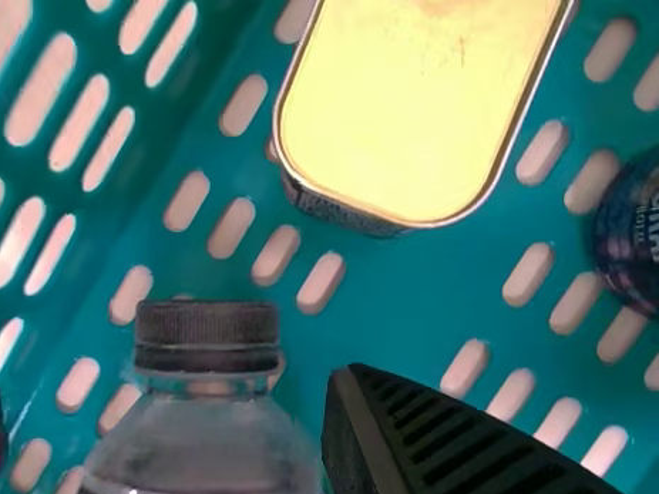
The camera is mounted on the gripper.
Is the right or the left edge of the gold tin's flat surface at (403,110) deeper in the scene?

The right edge

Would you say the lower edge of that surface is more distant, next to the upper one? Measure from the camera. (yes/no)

No

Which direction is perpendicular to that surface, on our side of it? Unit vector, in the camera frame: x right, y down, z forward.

x=0.14, y=-0.09, z=-0.99

